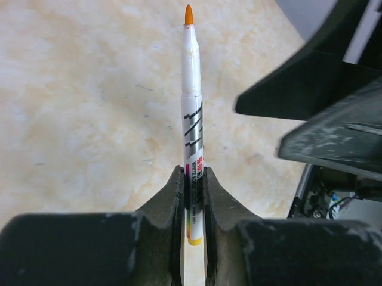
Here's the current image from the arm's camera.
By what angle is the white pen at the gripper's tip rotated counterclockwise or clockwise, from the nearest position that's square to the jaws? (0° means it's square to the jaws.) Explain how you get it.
Ends: upper (190, 5); lower (195, 245)
Axis, lower to upper (right, down, forward): [-0.02, -0.90, -0.43]
Fingers: [0.02, -0.76, 0.65]
Result: 0 degrees
